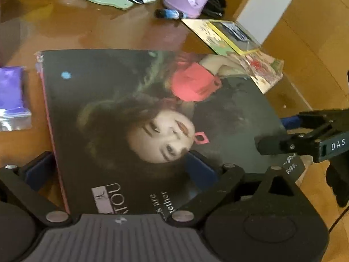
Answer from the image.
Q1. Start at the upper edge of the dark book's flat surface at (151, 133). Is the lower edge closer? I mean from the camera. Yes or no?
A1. yes

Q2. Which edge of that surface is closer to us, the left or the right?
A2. the left edge

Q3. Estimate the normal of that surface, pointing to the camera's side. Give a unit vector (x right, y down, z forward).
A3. [0.42, -0.54, -0.73]

